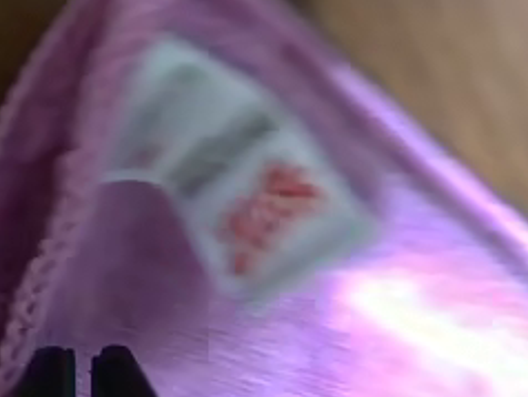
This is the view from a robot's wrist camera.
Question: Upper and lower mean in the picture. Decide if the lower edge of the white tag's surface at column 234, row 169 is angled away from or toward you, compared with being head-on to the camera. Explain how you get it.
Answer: Normal (right, down, forward): x=0.61, y=0.37, z=-0.70
Result: away

